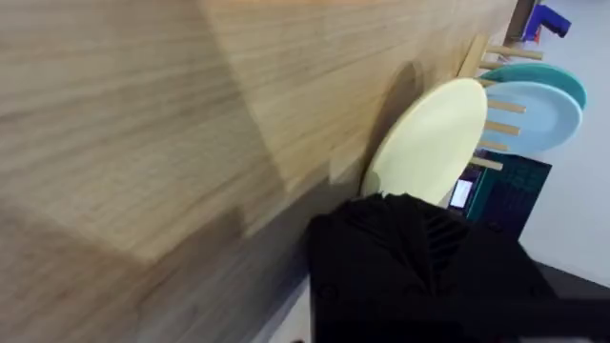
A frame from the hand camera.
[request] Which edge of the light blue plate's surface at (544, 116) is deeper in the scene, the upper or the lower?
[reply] Lower.
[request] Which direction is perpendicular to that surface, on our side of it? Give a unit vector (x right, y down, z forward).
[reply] [-0.38, 0.82, -0.43]
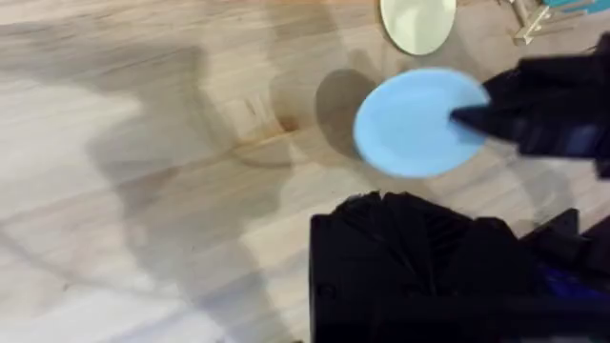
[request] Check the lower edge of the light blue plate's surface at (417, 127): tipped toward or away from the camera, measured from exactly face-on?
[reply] Away.
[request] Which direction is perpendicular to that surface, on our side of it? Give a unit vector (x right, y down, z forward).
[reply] [-0.14, 0.63, -0.76]
